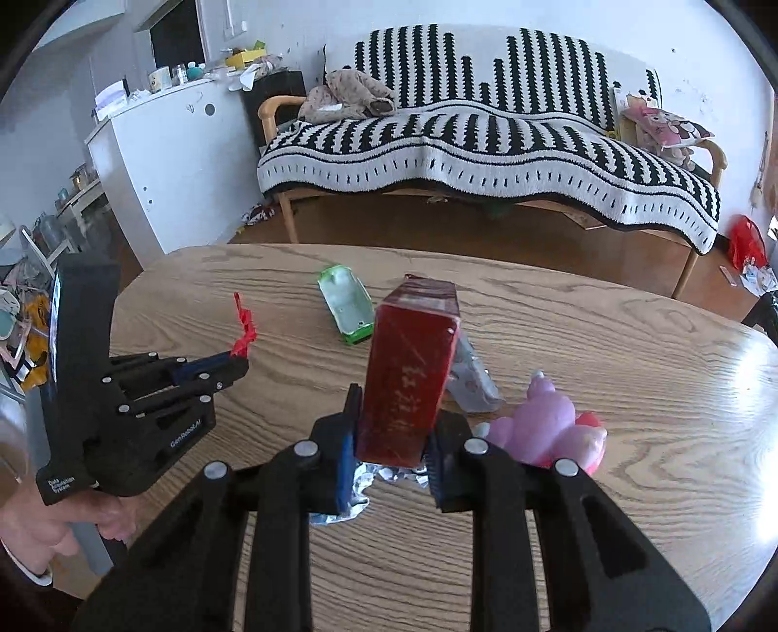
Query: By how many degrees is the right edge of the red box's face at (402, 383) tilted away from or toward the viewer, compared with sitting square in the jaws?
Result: Toward the viewer by 9 deg.
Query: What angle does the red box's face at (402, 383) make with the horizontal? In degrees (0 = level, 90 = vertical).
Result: 56 deg.
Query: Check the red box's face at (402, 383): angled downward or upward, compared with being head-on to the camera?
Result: Downward.
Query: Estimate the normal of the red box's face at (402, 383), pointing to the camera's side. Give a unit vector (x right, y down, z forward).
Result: x=-0.16, y=0.23, z=-0.96
